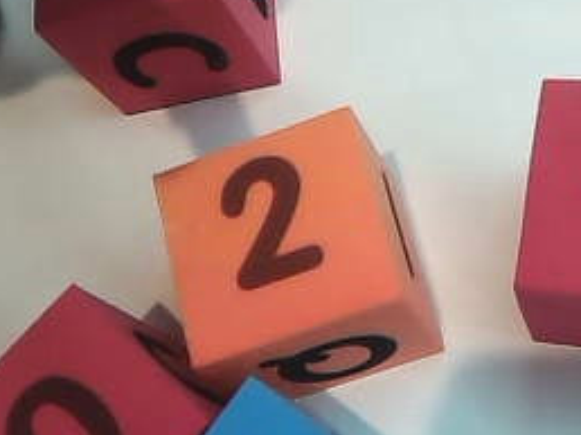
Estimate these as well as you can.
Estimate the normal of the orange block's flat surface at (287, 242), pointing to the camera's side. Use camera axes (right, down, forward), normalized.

[-0.31, -0.34, -0.88]

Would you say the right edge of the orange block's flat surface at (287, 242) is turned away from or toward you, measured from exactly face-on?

Toward me.

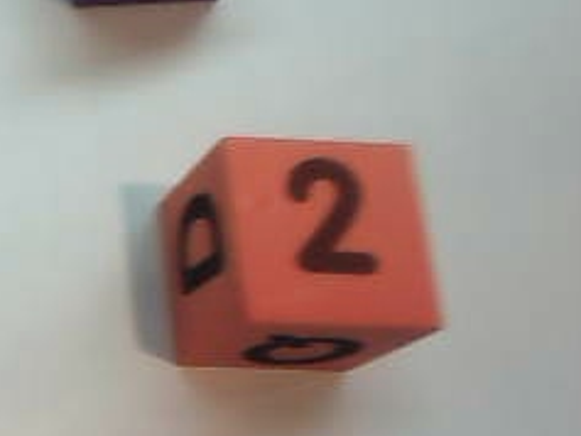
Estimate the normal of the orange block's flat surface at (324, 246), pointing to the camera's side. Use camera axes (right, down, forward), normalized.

[0.40, -0.36, -0.84]

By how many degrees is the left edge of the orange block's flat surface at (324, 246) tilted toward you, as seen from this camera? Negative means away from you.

27

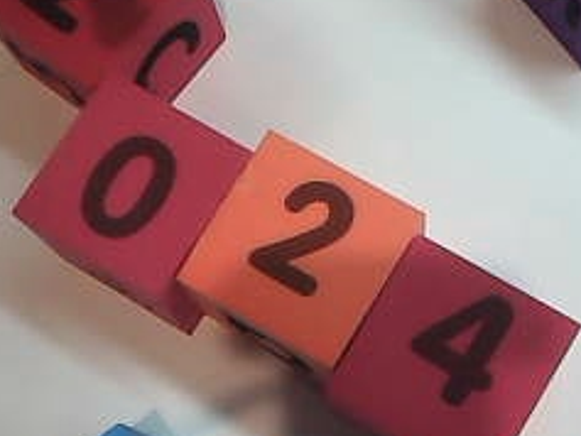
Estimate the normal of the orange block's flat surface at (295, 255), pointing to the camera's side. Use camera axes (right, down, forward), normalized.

[-0.09, -0.30, -0.95]

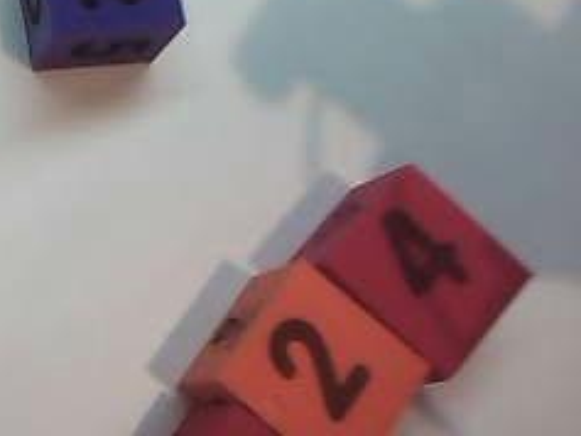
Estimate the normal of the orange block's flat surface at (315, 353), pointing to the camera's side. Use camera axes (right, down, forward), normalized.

[0.35, -0.14, -0.93]

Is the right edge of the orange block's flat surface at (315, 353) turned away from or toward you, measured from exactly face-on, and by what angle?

21° away from me.

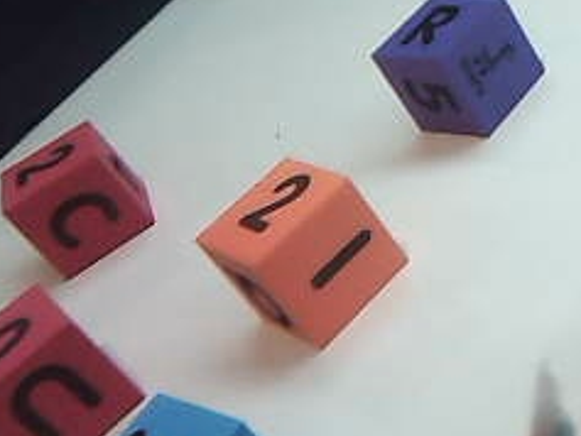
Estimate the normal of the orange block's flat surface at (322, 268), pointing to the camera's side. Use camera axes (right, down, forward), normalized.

[0.45, 0.23, -0.86]

